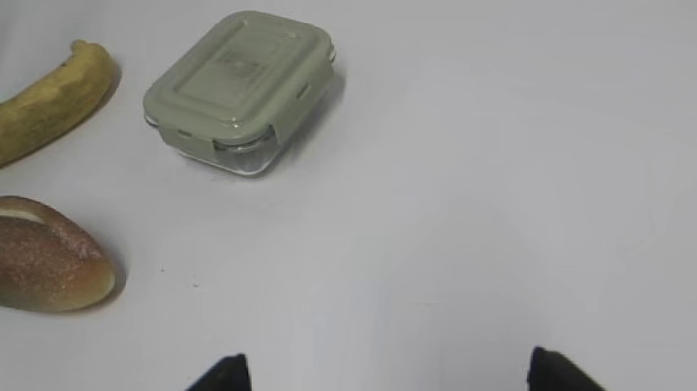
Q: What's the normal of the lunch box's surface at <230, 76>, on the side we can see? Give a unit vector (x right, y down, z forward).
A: x=-0.09, y=-0.66, z=-0.75
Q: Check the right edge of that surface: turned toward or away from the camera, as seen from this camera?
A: toward the camera
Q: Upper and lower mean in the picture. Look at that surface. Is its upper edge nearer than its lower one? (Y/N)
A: N
